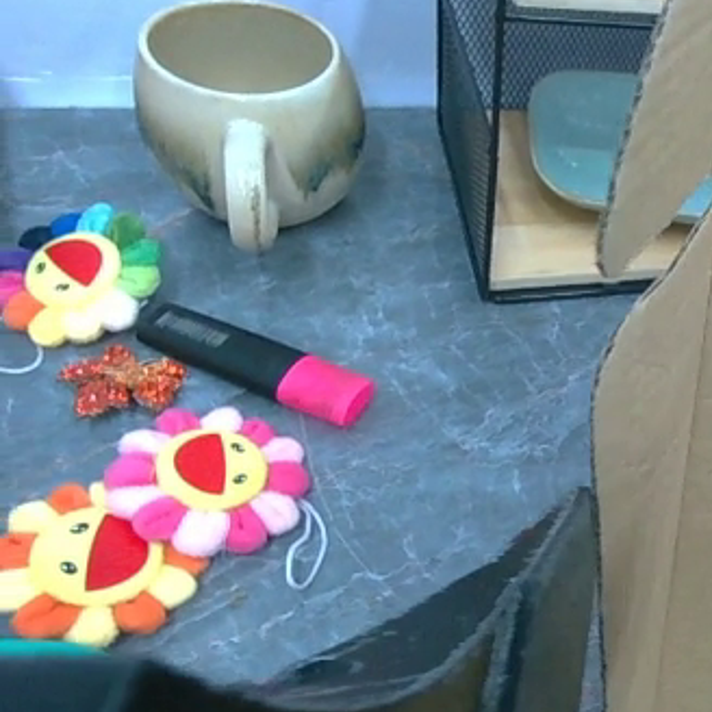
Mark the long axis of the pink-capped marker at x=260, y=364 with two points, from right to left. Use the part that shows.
x=368, y=407 and x=139, y=316
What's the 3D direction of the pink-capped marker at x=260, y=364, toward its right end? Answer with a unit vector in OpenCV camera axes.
(0.83, 0.34, -0.44)
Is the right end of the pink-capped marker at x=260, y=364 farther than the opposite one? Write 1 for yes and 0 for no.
0
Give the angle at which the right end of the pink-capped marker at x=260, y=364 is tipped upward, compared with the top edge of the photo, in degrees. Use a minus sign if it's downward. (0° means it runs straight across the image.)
-22
